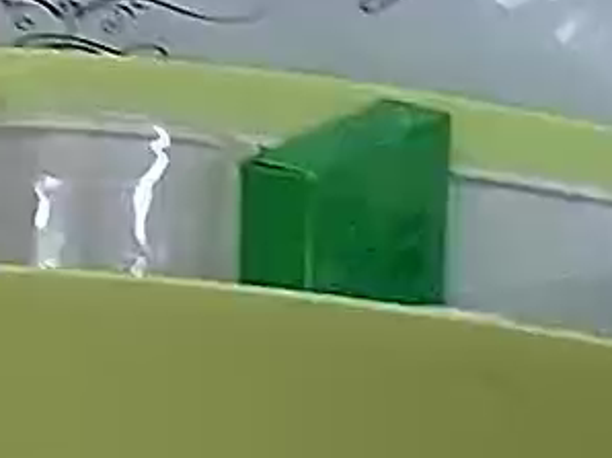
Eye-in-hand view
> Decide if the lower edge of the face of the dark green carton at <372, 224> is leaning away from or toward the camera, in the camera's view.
away
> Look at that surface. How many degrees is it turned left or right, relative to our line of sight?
right by 57 degrees
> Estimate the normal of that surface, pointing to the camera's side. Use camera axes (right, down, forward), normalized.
[0.81, 0.14, -0.57]
